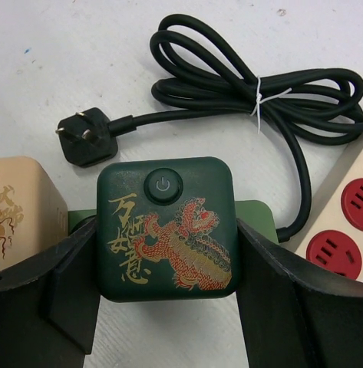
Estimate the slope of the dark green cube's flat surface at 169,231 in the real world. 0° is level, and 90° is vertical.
5 degrees

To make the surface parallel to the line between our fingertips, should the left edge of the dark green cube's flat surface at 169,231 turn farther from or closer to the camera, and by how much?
turn it closer to the camera by 1 degree

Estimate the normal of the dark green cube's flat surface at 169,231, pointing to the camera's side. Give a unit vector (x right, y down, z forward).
(0.01, -0.23, -0.97)

